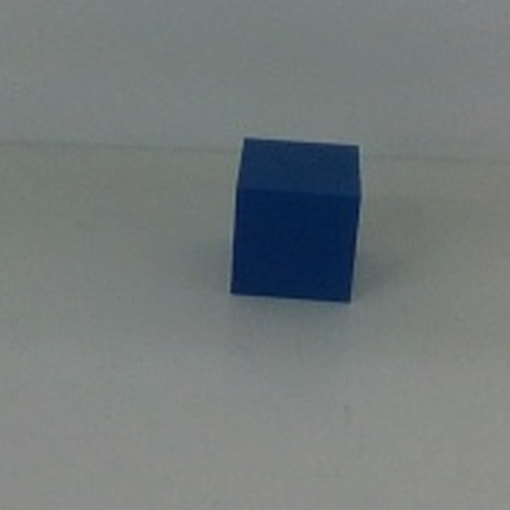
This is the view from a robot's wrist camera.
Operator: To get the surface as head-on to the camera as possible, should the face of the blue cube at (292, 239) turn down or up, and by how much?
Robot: turn it 37° up
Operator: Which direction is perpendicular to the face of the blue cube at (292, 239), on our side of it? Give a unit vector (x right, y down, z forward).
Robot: (-0.03, 0.61, -0.79)
